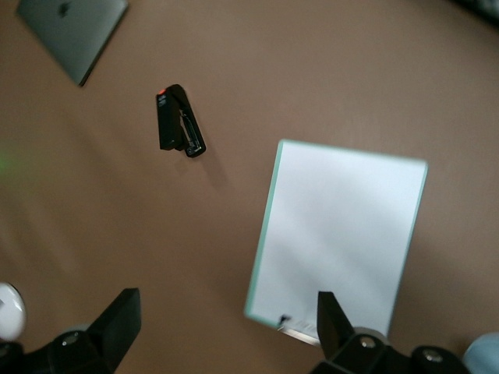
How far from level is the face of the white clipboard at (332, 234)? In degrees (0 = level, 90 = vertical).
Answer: 0°
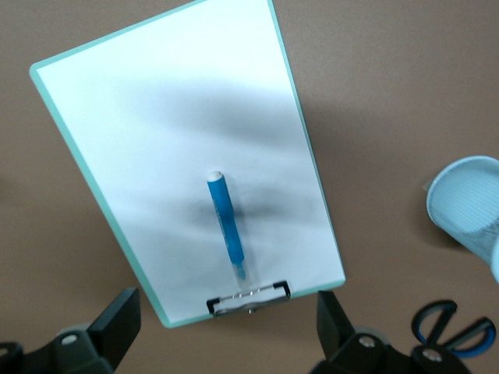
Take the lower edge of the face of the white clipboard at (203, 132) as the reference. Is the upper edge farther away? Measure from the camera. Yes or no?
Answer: no
